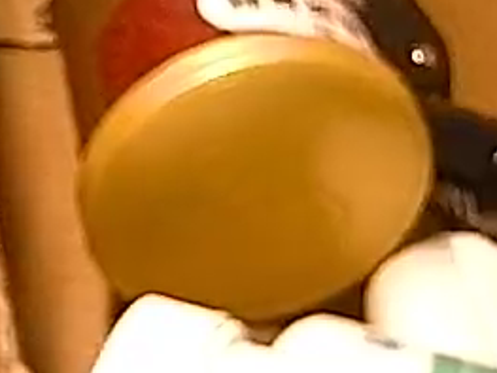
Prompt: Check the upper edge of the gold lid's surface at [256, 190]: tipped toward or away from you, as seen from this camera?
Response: Toward me

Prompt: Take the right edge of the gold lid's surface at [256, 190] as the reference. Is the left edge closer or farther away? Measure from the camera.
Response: Closer

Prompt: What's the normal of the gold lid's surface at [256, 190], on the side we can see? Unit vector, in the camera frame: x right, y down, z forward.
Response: [0.19, 0.51, -0.84]

